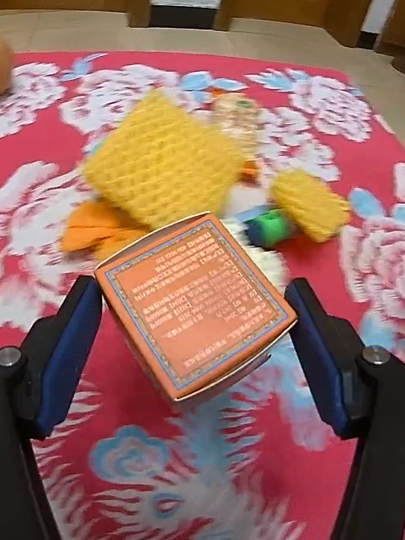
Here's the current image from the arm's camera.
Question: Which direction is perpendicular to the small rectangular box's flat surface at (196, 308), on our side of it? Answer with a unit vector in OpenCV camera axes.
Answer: [0.04, -0.46, -0.89]

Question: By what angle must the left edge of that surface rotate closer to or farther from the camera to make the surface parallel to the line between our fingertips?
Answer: turn it farther from the camera by 1 deg

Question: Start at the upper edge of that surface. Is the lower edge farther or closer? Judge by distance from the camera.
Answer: closer

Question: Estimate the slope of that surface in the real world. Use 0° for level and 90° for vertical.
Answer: 9 deg

